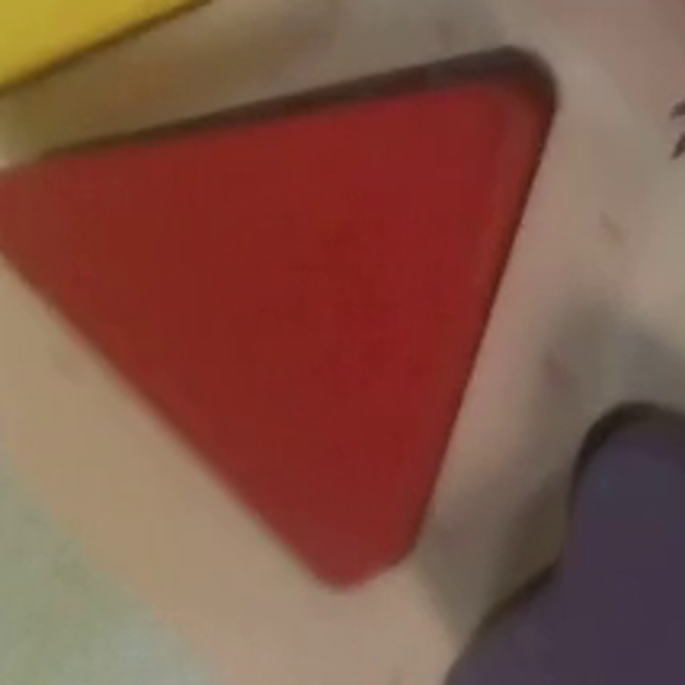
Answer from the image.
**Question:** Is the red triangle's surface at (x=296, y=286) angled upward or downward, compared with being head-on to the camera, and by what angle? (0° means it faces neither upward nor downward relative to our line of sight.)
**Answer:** down by 12°

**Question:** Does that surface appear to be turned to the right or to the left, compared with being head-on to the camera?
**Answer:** left

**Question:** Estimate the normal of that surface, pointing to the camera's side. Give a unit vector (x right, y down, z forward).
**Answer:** [-0.33, 0.22, -0.92]

